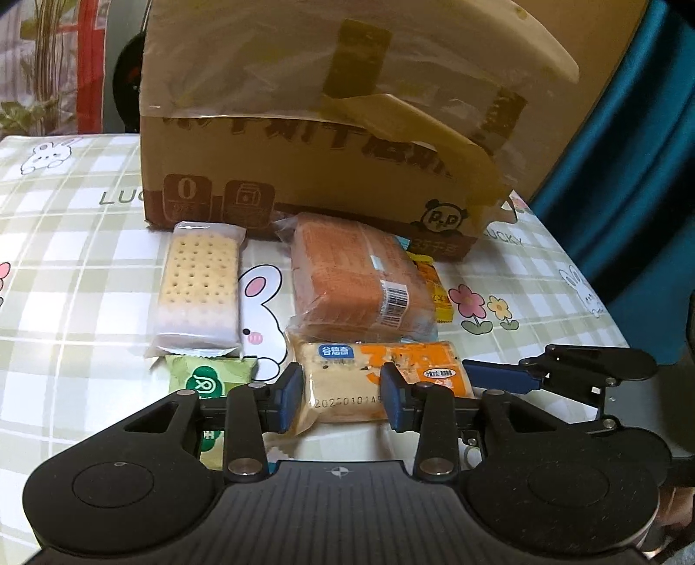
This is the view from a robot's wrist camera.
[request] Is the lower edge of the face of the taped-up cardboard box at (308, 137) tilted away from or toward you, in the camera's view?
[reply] away
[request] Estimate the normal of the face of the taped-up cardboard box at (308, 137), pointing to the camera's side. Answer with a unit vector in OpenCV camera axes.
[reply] (0.17, 0.77, -0.62)
